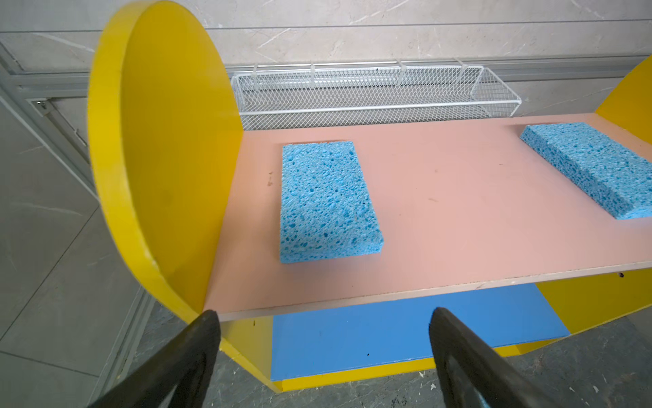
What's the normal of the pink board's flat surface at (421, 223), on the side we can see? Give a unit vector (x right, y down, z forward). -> x=0.01, y=-0.66, z=-0.75
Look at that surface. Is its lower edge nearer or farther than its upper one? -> nearer
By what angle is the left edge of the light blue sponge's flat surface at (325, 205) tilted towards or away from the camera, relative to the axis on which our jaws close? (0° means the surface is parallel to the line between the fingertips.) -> 0°
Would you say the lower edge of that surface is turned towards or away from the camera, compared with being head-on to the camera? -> towards
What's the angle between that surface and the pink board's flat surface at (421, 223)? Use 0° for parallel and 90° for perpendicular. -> 1°
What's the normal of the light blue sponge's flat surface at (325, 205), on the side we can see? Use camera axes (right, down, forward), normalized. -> x=0.00, y=-0.65, z=-0.76
